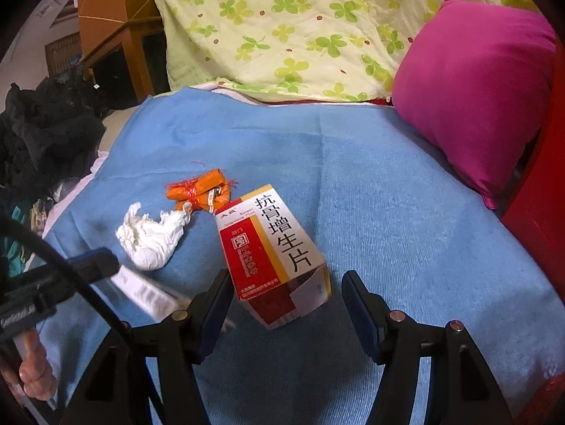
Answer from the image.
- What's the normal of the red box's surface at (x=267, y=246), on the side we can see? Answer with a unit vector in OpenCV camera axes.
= [-0.21, -0.71, -0.67]
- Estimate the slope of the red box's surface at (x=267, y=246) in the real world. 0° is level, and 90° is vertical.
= 5 degrees
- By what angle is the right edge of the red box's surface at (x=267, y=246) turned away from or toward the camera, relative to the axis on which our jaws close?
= 12 degrees toward
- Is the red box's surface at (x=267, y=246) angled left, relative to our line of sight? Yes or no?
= Yes
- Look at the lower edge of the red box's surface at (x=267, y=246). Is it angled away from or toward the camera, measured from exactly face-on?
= Toward
